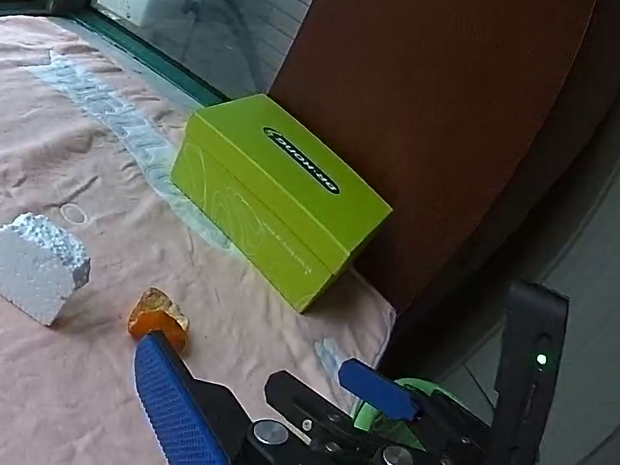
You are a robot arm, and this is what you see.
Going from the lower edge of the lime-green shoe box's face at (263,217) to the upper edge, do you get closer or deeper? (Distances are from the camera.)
closer
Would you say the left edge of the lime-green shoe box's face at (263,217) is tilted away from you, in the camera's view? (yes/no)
yes
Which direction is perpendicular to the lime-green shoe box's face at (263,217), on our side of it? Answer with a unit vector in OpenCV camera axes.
[-0.45, 0.31, -0.84]
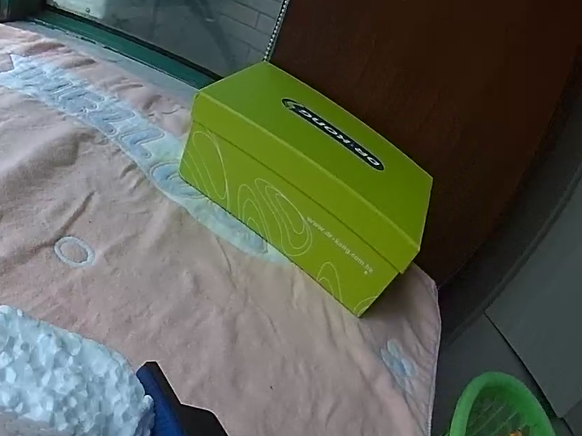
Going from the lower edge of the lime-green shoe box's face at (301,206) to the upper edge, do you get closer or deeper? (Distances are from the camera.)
closer
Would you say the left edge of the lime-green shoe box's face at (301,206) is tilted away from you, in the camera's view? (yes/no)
yes
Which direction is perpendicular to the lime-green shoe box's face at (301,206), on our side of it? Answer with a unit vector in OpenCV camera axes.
[-0.38, 0.43, -0.82]
